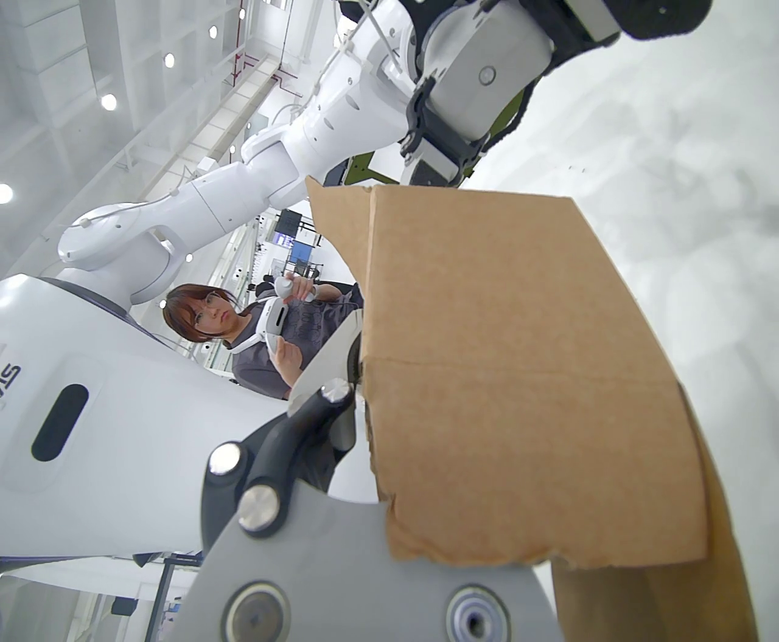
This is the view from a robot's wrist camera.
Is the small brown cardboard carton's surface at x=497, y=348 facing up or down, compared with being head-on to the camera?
Up.
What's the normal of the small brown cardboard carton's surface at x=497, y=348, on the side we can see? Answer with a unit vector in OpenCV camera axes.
x=0.06, y=-0.57, z=-0.82
